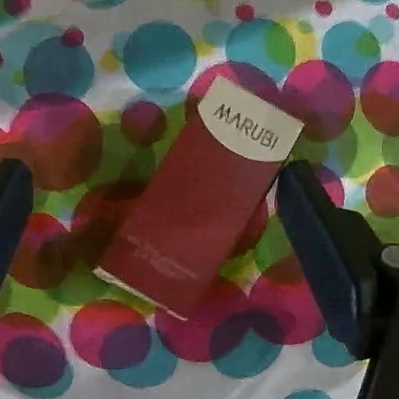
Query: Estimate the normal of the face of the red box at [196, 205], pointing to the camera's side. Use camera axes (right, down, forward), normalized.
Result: (0.09, 0.01, -1.00)
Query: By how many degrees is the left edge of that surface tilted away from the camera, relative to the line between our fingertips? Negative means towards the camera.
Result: 1
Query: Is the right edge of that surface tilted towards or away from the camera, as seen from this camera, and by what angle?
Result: 5 deg away from the camera
